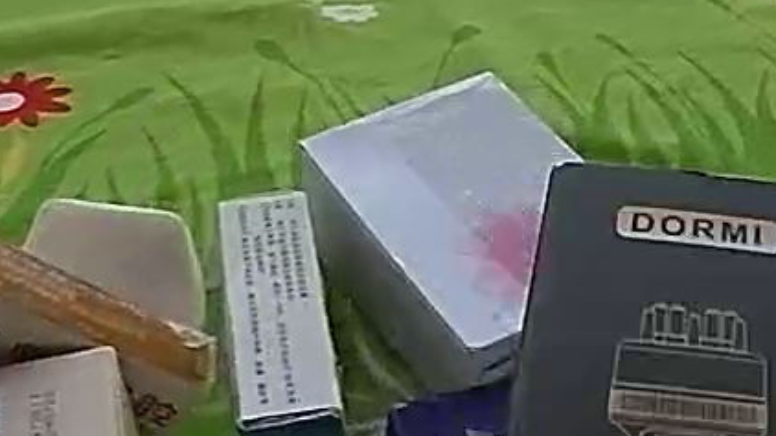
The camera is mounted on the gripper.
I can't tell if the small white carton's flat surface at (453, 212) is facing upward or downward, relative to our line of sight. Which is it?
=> Up.
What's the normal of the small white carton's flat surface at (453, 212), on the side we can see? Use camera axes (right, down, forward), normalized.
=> x=0.03, y=-0.72, z=-0.69
